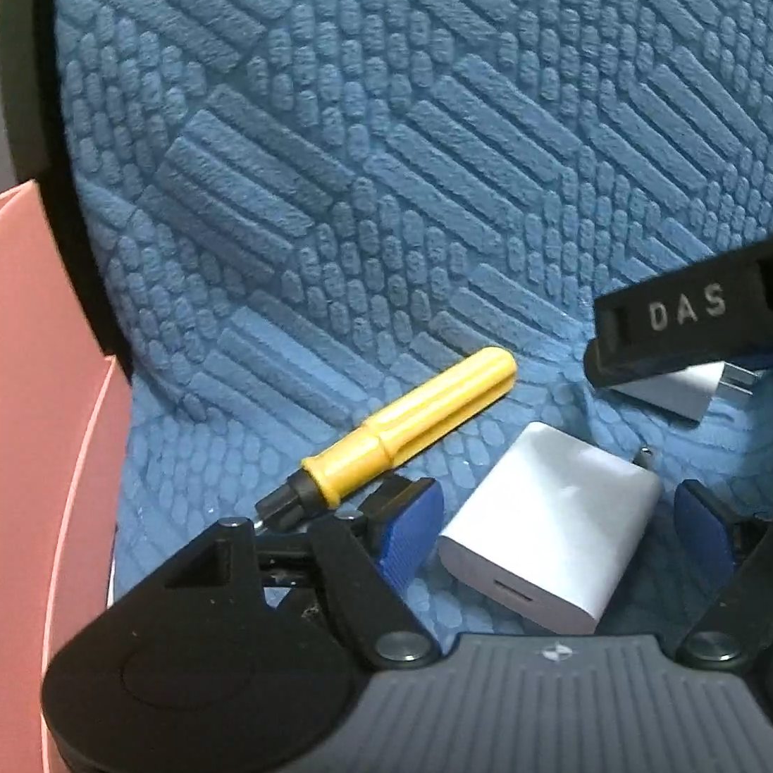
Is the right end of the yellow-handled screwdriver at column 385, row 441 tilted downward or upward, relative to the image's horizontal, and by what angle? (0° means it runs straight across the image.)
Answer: 34° up
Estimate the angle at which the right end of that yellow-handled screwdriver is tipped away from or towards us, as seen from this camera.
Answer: 15° away
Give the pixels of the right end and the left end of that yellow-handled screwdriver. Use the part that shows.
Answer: column 513, row 357 and column 259, row 525
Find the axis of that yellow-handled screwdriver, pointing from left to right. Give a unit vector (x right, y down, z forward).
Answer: (0.82, -0.49, 0.30)
